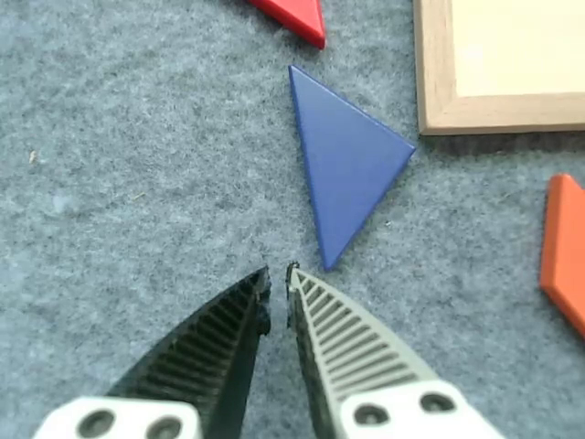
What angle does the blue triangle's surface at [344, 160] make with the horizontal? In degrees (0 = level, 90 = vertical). 1 degree
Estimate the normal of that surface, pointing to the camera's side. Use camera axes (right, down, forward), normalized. x=-0.06, y=-0.04, z=-1.00
